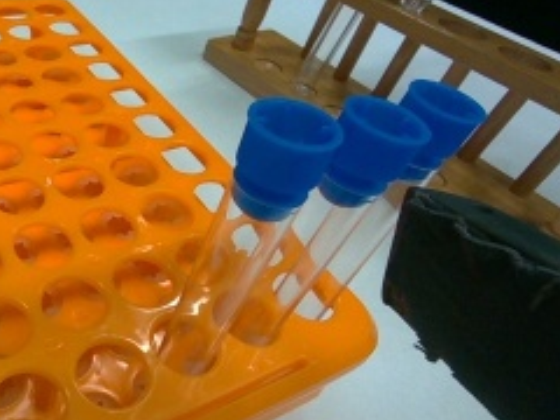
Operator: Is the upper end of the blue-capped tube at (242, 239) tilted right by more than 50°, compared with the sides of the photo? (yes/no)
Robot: No.
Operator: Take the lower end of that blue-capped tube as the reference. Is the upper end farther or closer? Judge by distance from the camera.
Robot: Closer.
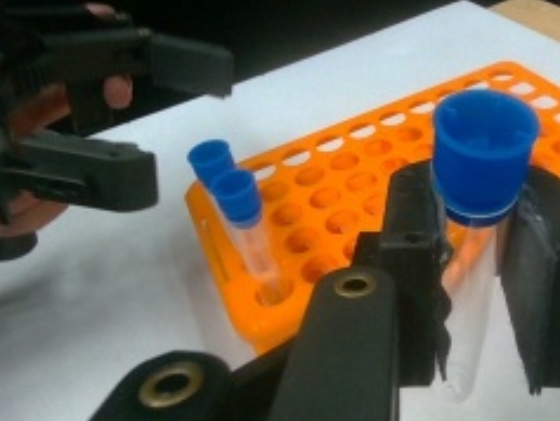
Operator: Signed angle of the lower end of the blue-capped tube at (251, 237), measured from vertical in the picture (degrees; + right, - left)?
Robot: 21
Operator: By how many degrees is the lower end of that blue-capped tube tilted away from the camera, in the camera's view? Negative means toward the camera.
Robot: 49
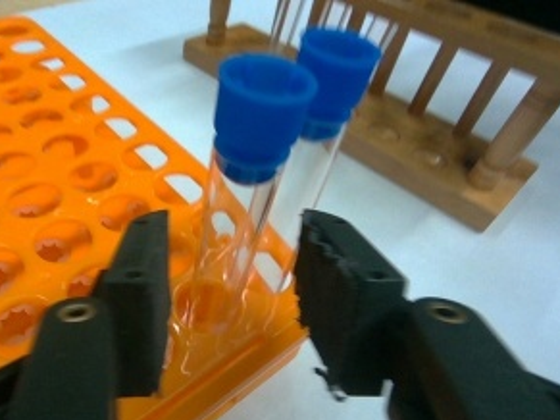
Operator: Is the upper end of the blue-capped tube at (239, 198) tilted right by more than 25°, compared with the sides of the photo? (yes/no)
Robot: No.
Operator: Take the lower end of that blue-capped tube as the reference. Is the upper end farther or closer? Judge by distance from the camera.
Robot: Closer.
